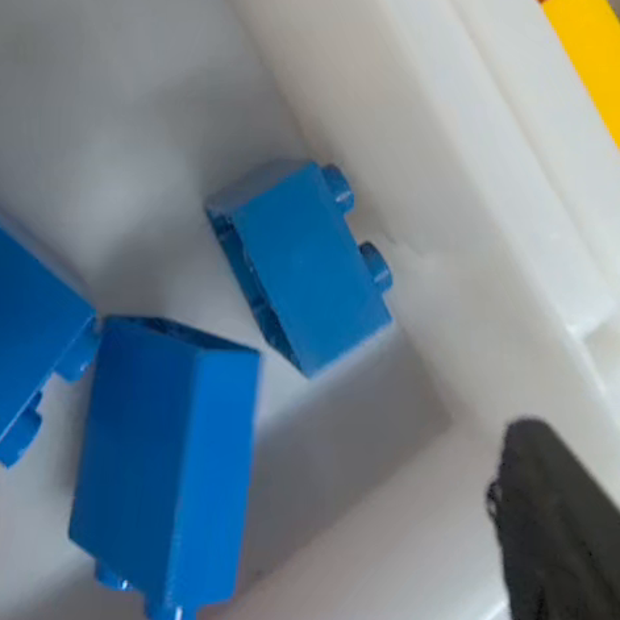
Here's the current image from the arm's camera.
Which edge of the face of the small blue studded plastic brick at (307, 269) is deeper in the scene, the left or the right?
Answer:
right
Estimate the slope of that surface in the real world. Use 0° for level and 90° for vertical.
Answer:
0 deg
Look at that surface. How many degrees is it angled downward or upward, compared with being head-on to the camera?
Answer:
7 deg down
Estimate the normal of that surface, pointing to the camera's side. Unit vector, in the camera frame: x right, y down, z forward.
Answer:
x=0.27, y=0.15, z=-0.95
